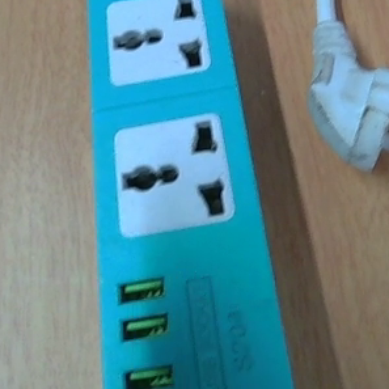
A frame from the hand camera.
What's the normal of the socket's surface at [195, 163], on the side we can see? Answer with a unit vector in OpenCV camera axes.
[-0.11, -0.25, -0.96]

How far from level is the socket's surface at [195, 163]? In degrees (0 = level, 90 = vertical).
1°

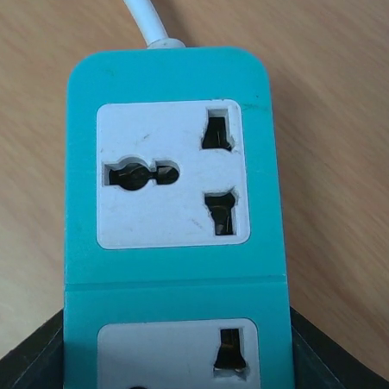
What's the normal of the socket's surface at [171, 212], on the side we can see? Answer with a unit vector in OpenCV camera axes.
[0.04, -0.24, -0.97]

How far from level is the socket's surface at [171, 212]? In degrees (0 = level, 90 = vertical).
6°

